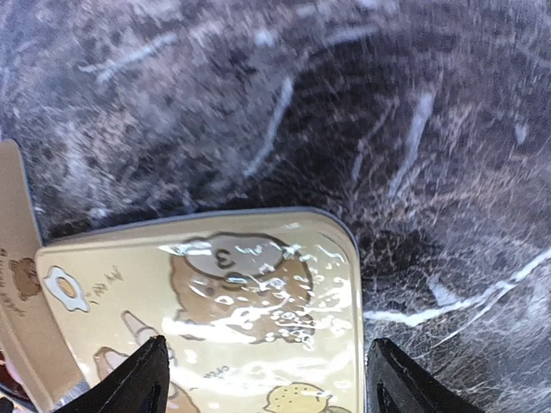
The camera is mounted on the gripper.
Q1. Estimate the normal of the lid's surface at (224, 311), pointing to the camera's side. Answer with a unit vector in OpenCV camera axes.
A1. [-0.17, 0.21, -0.96]

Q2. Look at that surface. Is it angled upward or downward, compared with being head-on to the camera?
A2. Downward.

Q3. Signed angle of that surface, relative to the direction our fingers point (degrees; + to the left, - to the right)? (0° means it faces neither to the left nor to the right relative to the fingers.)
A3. 11

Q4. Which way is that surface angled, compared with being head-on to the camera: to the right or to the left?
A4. To the left.

